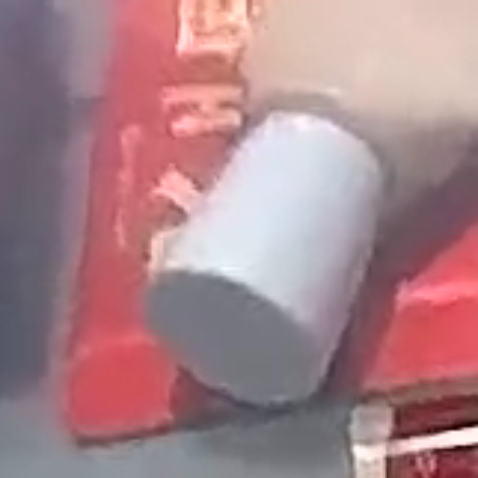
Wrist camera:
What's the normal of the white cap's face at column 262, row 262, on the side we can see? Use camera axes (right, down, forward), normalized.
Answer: x=-0.06, y=0.64, z=-0.76
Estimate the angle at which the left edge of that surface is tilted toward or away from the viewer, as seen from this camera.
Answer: 3° away from the viewer
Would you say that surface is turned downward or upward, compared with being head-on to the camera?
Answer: downward
